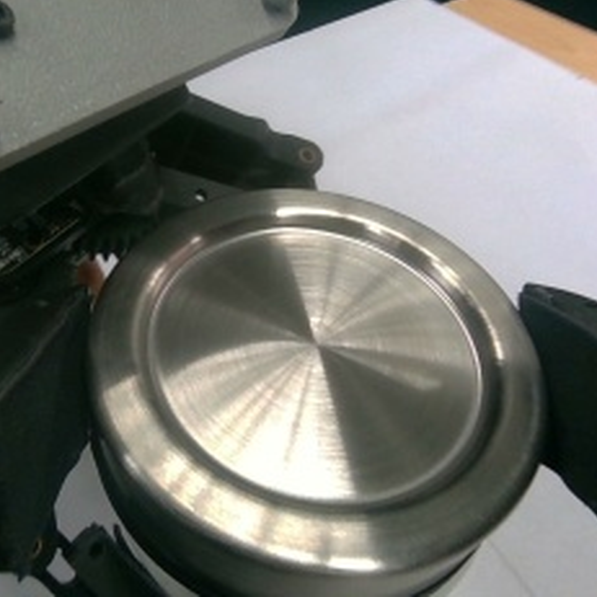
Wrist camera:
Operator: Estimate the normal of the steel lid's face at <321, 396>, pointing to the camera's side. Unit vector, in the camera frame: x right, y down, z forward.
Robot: (0.14, -0.59, -0.79)
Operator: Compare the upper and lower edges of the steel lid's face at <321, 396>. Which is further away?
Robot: upper
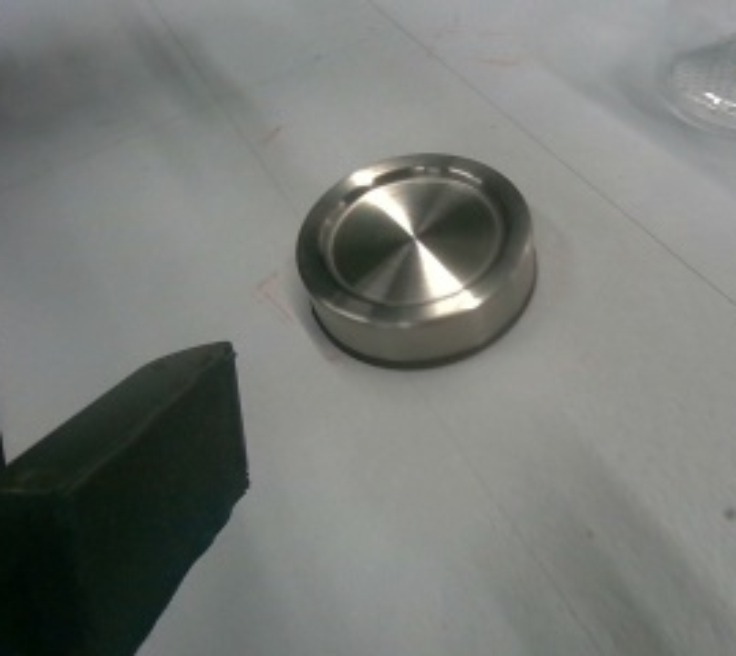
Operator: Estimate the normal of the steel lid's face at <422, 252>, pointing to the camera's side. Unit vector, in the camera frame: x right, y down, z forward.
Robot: (-0.25, -0.56, -0.79)
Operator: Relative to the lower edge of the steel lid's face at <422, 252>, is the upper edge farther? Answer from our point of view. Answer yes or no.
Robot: yes
